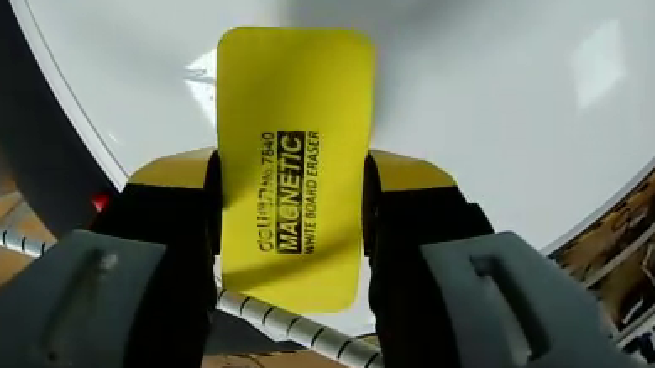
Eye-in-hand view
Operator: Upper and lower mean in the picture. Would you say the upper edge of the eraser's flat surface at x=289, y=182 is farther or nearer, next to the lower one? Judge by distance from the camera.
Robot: nearer
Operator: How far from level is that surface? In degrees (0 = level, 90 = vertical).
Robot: 16°
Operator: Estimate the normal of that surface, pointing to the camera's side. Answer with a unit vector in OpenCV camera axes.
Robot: x=0.12, y=0.38, z=-0.92
